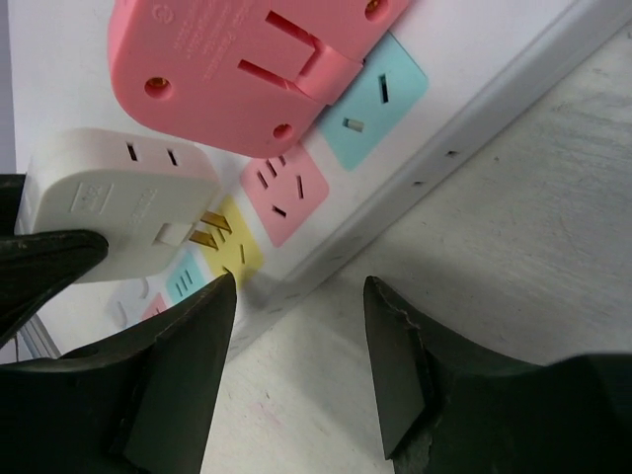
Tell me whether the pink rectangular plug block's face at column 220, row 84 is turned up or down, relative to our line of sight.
Down.
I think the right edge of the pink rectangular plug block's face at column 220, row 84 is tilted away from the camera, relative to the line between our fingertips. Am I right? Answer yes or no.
Yes.
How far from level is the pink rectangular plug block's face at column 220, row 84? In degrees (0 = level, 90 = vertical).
76 degrees.
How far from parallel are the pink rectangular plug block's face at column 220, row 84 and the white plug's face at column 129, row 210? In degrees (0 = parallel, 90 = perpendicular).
9 degrees.
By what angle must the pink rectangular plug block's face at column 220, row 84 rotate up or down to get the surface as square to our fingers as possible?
Turn it 6 degrees up.
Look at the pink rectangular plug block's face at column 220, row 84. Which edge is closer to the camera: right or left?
Left.
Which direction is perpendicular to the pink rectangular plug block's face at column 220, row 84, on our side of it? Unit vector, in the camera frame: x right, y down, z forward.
[0.34, 0.78, -0.52]
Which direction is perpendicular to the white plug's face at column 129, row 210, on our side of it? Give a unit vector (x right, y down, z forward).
[0.46, 0.79, -0.40]
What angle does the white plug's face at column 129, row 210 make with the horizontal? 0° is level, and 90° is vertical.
86 degrees.
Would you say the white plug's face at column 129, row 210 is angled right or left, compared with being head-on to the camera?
Right.
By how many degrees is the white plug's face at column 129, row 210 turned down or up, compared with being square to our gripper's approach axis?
13 degrees down.
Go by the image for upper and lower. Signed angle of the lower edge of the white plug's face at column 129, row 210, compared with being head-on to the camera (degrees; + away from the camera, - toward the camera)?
51
